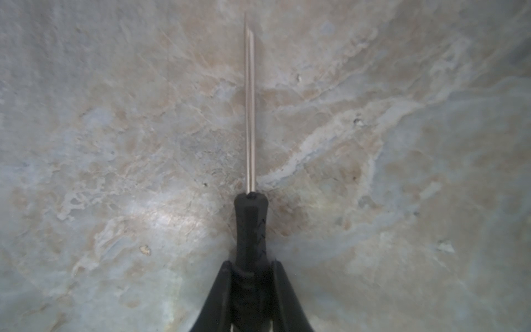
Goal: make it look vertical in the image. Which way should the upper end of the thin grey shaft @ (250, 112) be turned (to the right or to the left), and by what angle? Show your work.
Ends: upper (249, 13); lower (251, 192)
Result: turn it to the right by 1°
